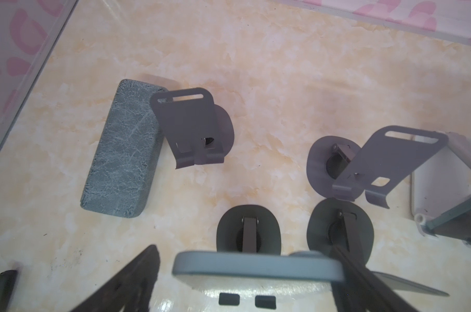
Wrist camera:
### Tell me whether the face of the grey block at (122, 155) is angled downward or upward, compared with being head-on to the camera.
Upward.

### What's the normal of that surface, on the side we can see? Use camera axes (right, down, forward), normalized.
x=0.03, y=-0.16, z=-0.99

